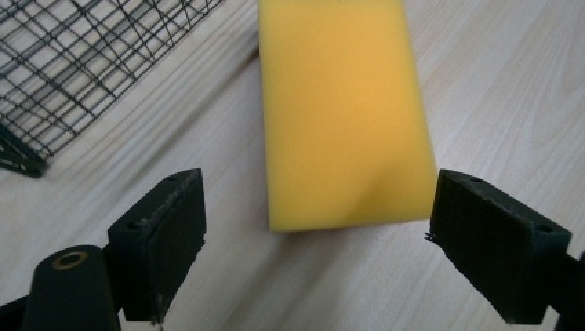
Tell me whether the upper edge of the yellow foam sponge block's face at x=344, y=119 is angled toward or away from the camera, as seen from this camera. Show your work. Normal (right, down, forward): (0.05, -0.22, -0.98)
Result: Away.
